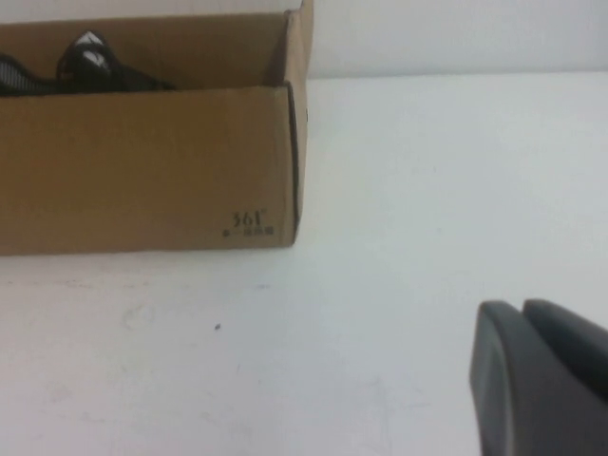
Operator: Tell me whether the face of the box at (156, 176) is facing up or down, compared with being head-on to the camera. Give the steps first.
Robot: Normal (right, down, forward): x=0.00, y=0.61, z=-0.79
Result: Down
